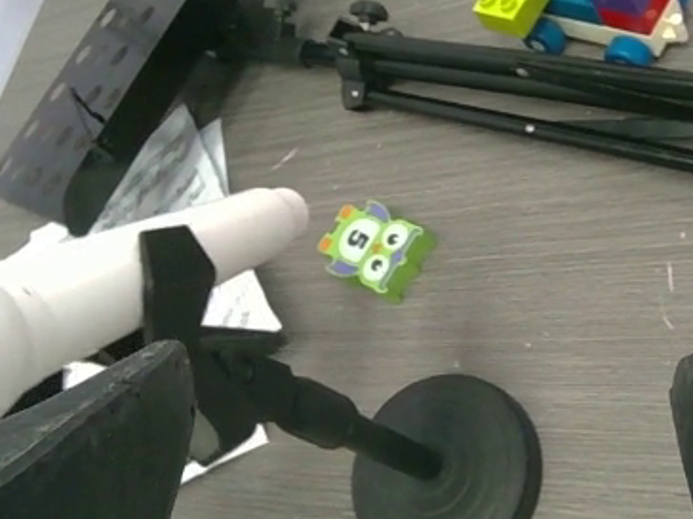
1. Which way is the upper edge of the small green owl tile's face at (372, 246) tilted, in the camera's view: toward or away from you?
away from me
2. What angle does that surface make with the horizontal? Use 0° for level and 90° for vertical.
1°
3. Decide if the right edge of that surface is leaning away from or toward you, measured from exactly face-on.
toward me
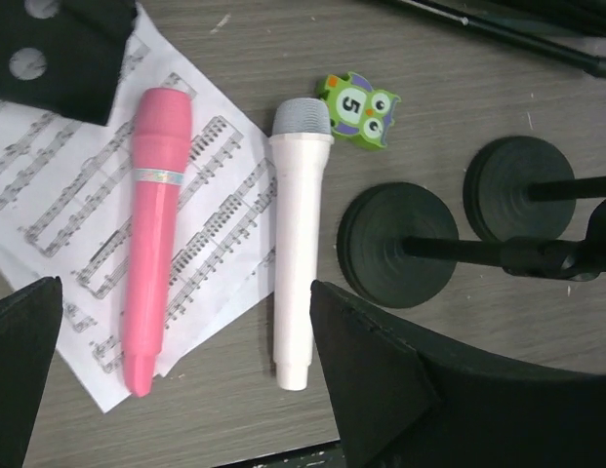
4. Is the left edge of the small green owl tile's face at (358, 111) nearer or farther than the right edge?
nearer
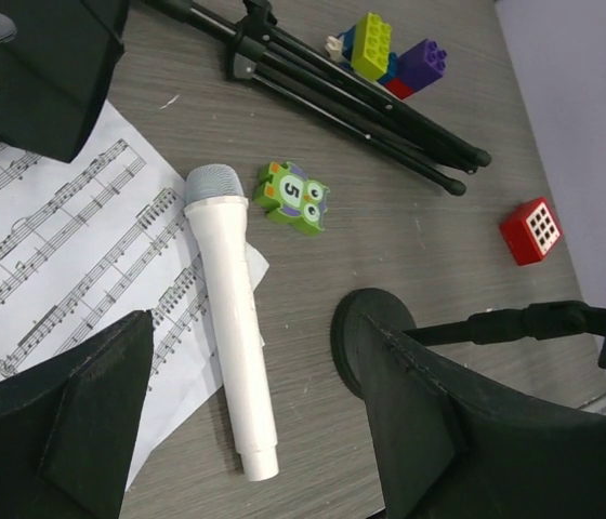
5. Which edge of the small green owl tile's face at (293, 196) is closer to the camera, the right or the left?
the left edge
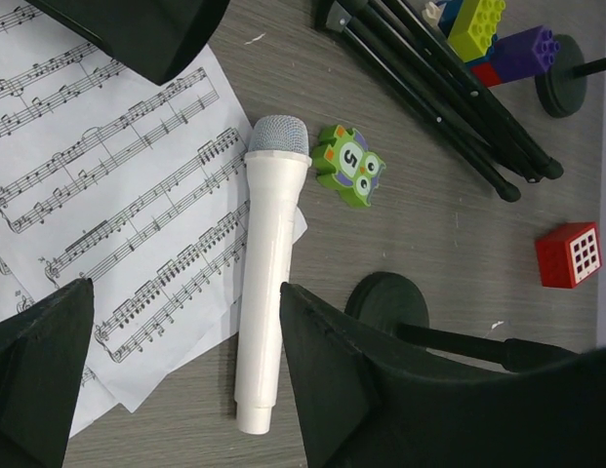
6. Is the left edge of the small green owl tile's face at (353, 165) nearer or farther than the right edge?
nearer
